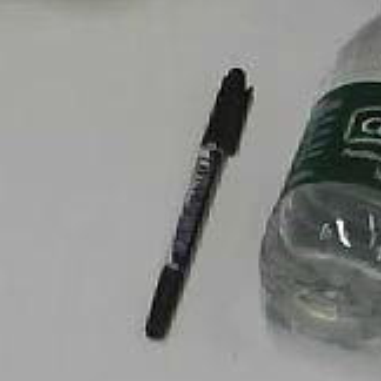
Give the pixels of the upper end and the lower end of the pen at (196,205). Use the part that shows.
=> (243,70) and (150,338)
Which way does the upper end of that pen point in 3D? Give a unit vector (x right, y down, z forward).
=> [0.25, -0.72, 0.65]
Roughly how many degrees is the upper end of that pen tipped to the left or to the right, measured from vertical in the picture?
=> to the right by 19 degrees
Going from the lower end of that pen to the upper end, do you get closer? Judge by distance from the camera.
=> no
